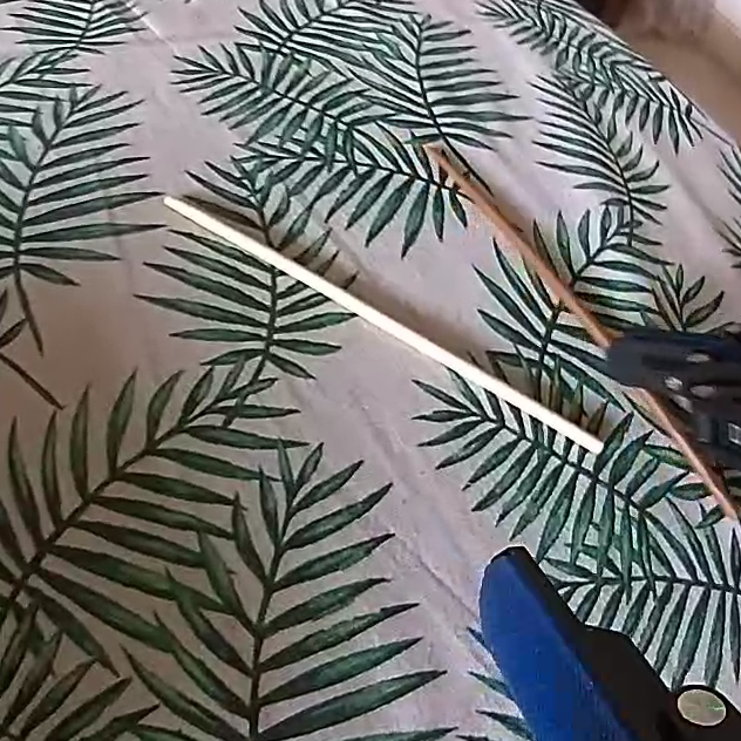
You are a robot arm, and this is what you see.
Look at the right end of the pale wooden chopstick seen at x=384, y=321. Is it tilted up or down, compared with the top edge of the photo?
down
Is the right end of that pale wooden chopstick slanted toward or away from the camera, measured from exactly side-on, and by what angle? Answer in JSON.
{"direction": "toward", "degrees": 7}
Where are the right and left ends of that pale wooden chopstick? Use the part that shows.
x=600, y=452 and x=162, y=199
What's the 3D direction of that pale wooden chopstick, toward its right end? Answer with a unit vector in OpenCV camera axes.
[0.86, 0.51, -0.09]
